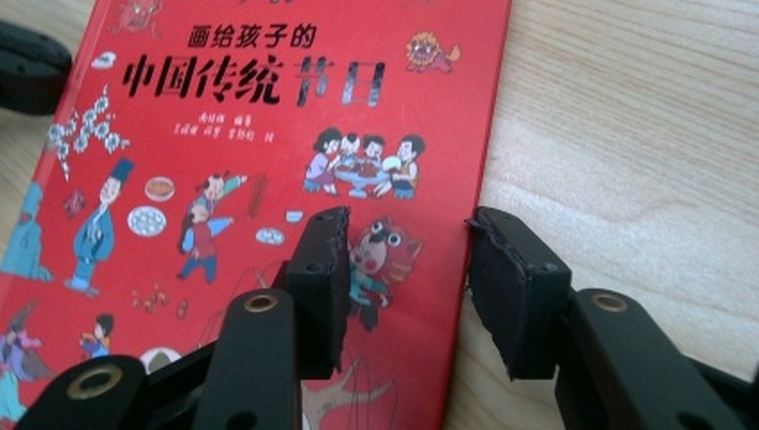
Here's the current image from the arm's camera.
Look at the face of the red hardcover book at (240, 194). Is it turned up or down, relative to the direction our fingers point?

Up.

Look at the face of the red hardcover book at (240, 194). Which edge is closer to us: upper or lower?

The lower edge.

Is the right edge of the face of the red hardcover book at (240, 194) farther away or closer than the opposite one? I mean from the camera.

Closer.

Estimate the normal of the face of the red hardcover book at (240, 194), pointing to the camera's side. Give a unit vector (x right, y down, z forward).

[-0.23, -0.20, -0.95]

